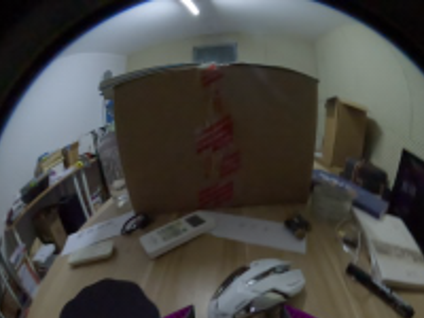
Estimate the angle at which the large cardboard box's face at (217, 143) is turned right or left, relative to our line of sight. right by 2°
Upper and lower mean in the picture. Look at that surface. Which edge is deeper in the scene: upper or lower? lower
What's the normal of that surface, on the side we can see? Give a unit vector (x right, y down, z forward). (0.02, 0.23, -0.97)
